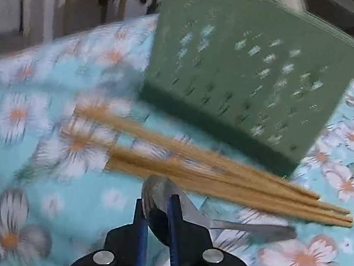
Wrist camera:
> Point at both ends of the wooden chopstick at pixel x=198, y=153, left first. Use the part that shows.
x=75, y=109 and x=319, y=197
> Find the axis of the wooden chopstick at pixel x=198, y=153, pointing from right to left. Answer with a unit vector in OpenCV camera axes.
(-0.94, -0.34, 0.05)
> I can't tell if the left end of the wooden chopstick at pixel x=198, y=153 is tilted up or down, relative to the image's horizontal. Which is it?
up
